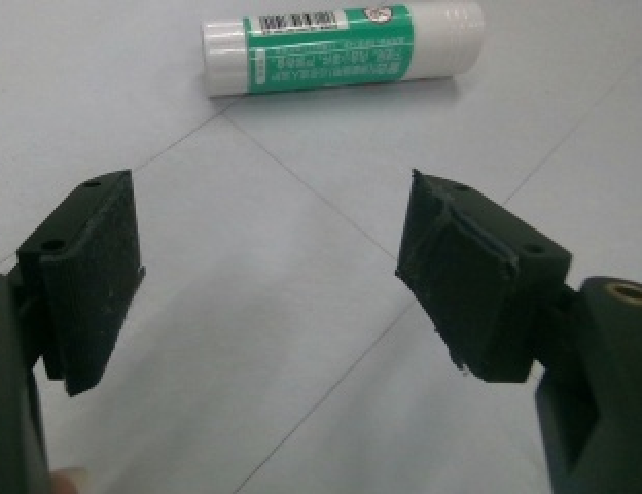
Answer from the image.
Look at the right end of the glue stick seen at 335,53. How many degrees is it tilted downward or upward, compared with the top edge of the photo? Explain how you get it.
Ends: right 481,45; left 204,61
Result: 3 degrees up.
